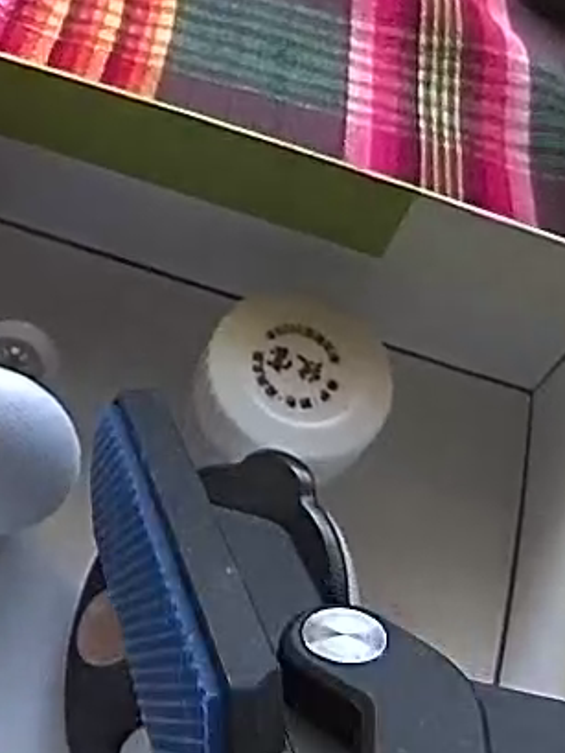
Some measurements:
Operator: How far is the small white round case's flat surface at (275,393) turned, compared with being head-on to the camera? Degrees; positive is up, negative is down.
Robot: 29
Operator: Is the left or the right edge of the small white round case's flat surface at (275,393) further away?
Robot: The right edge.
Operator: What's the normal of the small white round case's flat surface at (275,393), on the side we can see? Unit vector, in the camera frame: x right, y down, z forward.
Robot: (0.27, -0.48, -0.84)
